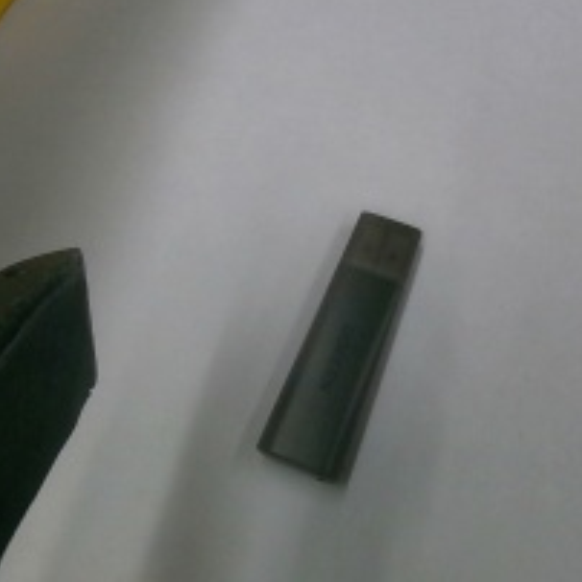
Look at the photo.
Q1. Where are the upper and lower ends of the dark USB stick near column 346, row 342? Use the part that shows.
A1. column 390, row 219 and column 300, row 470

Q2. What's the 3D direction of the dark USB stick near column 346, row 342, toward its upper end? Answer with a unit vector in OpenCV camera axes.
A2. [0.36, -0.88, 0.31]

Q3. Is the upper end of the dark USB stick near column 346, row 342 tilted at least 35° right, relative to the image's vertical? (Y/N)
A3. N

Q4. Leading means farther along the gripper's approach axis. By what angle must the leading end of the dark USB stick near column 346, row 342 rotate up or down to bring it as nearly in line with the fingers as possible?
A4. turn it 48° down

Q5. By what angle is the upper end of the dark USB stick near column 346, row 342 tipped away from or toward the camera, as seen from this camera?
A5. 16° away from the camera

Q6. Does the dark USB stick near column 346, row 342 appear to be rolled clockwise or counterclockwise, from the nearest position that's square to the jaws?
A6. clockwise

